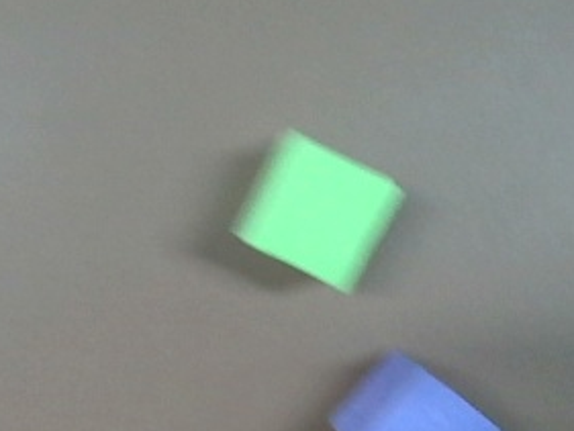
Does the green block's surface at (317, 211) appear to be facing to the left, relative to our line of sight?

Nope.

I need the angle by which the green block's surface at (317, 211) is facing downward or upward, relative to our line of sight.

Down by 3°.

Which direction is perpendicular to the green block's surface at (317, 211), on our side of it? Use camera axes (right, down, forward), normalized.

[0.15, 0.05, -0.99]

